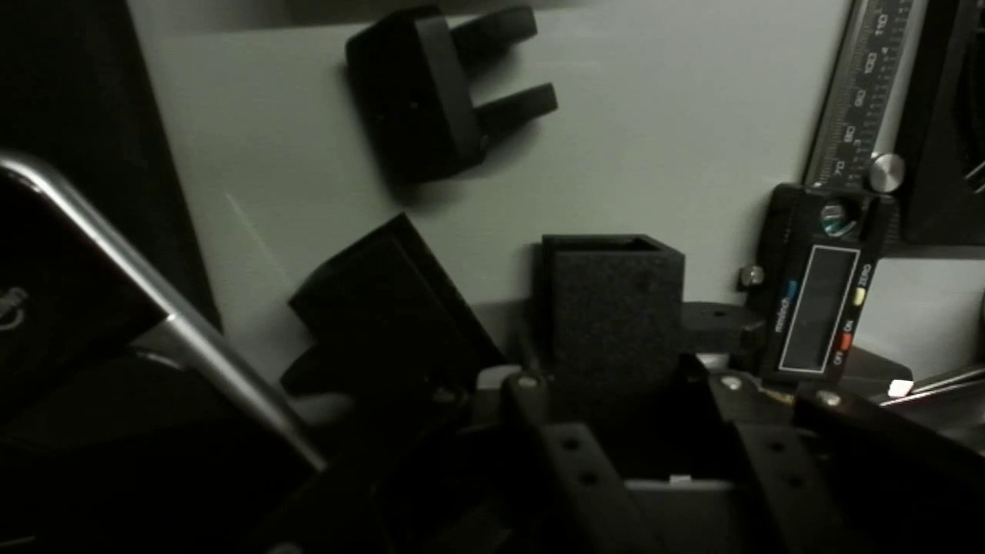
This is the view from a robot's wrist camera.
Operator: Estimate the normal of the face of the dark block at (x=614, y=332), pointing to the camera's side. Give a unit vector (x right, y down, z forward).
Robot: [0.05, 0.04, -1.00]
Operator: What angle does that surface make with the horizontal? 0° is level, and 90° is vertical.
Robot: 15 deg
